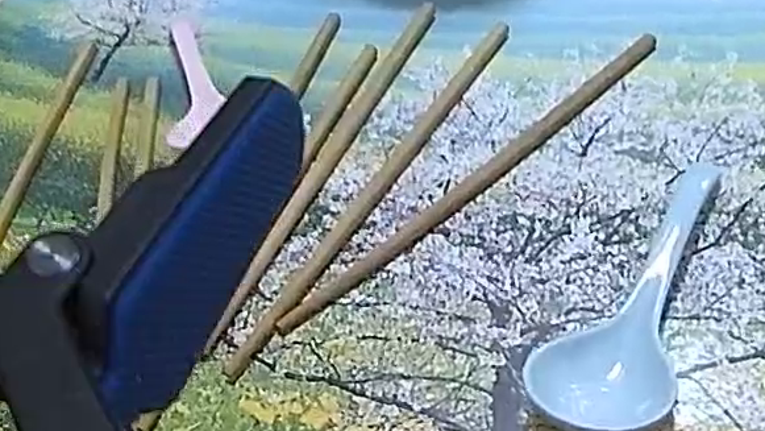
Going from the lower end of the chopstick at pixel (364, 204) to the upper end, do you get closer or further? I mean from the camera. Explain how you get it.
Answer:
Ends: upper (505, 26); lower (226, 377)
Axis, lower to upper (right, down, forward): x=0.54, y=-0.71, z=0.45
Result: Further
